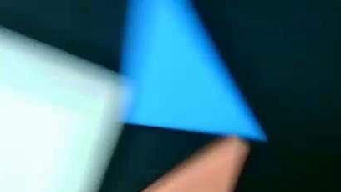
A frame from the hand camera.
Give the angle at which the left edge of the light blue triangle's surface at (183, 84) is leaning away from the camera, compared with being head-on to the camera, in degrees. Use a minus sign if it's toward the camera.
-2
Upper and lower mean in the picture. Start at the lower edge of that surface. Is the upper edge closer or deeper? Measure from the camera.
Closer.
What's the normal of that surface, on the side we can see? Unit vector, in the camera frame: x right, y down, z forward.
(0.01, 0.29, -0.96)
